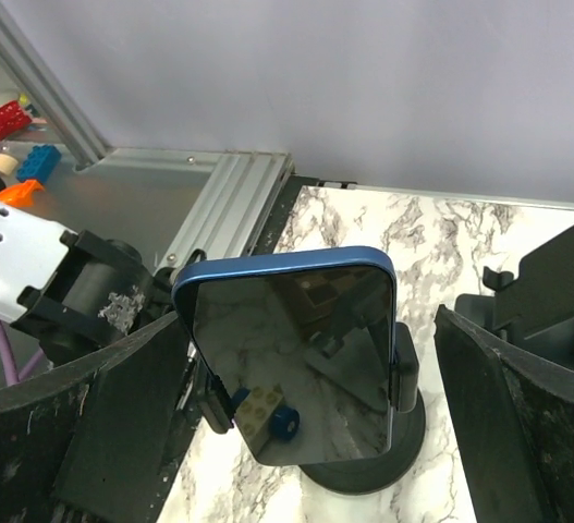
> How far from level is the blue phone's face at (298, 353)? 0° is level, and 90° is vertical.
80 degrees.
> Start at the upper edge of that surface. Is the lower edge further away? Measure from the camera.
Yes.
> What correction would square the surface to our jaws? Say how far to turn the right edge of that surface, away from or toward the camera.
Turn it 2 degrees toward the camera.
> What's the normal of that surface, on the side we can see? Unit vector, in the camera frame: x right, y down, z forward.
(-0.02, 0.68, -0.73)
